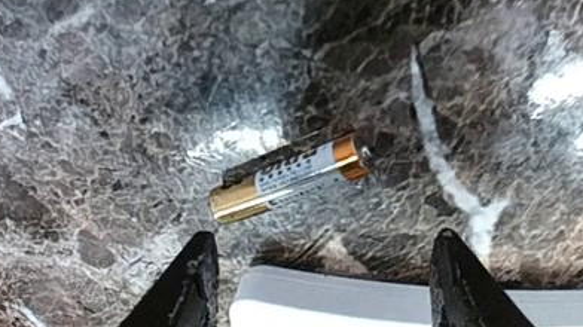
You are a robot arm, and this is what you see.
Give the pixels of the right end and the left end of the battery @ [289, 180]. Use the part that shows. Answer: [367, 150] and [210, 208]
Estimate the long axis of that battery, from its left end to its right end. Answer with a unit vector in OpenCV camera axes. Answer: [0.83, -0.33, -0.45]
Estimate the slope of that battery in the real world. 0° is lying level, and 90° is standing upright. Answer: 0 deg
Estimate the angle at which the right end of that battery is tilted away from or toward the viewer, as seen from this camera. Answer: toward the viewer by 28 deg
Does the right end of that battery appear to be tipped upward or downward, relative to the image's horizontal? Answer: upward
